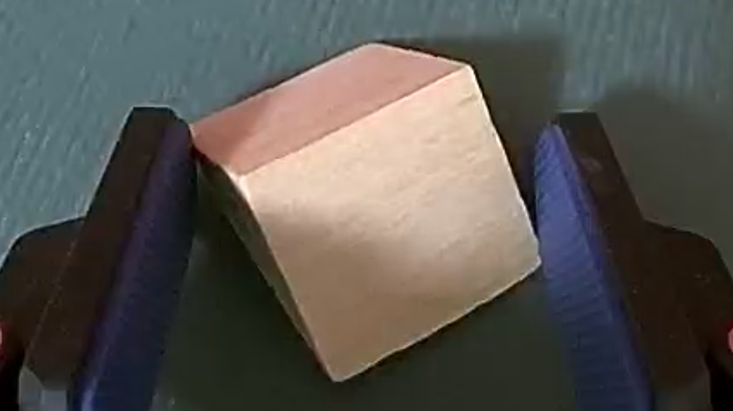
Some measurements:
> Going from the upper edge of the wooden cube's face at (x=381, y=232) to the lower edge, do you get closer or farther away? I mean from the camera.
Farther away.
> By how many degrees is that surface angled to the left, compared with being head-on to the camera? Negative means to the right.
-22
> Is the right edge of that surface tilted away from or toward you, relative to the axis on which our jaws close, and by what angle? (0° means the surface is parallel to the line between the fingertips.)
19 degrees away.
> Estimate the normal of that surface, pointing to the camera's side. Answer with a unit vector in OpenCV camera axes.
(0.34, 0.30, -0.89)
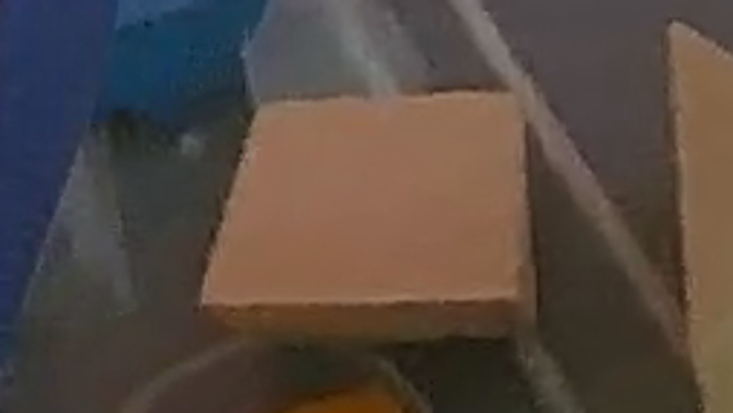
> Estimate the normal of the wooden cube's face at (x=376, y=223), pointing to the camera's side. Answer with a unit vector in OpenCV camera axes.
(-0.15, -0.67, -0.73)
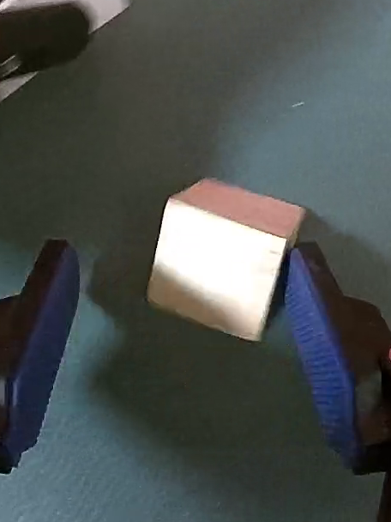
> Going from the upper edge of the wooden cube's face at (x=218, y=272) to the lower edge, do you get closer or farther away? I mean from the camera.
Farther away.
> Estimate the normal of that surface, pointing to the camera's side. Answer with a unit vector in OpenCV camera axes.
(-0.37, 0.34, -0.87)
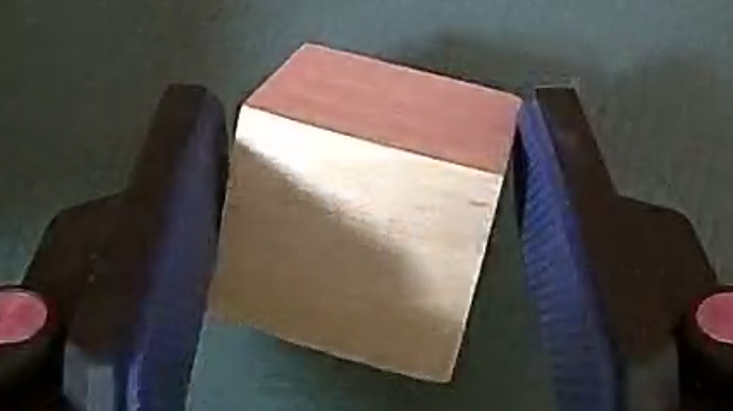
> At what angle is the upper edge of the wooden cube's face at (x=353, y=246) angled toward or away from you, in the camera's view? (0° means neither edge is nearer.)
33 degrees toward.
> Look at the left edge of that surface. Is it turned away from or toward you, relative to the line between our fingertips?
Away.
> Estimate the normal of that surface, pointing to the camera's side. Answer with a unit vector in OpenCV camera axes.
(-0.21, 0.50, -0.84)
